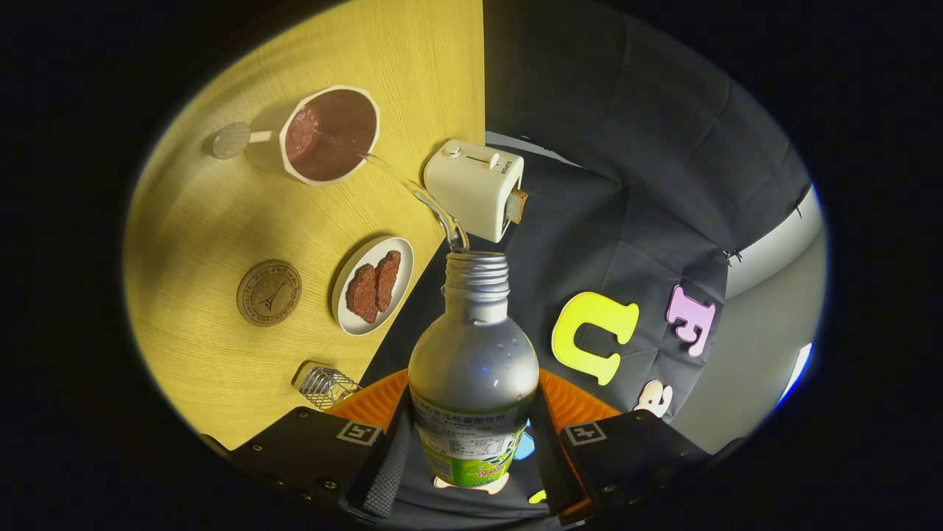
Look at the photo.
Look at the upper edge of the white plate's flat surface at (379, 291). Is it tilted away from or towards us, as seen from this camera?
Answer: towards
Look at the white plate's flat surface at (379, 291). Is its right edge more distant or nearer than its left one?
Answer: more distant
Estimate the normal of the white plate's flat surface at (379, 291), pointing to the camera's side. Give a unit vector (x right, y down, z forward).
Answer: [0.92, 0.33, -0.22]
